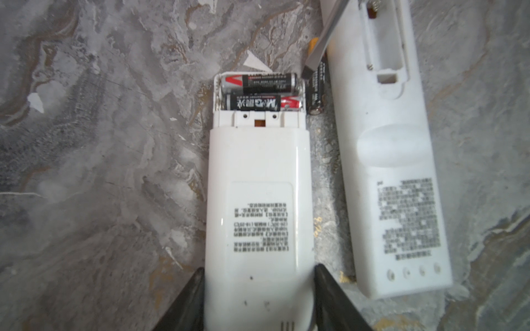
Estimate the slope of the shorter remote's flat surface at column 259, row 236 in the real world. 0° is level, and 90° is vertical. 3 degrees
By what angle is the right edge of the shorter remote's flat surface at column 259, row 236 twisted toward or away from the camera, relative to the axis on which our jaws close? 1 degree away from the camera
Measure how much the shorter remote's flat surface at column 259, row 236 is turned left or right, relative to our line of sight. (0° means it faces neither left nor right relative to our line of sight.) 2 degrees right
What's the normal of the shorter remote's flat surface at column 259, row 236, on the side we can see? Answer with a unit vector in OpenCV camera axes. (0.06, -0.16, -0.98)
